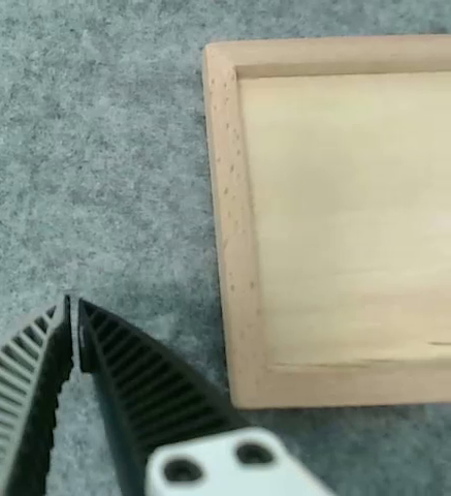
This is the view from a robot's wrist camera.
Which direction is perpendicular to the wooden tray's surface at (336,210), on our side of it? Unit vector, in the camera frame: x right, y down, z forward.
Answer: [0.21, -0.25, -0.95]
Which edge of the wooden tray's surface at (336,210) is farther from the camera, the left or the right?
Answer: right
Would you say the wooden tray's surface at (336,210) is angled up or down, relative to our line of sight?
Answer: up
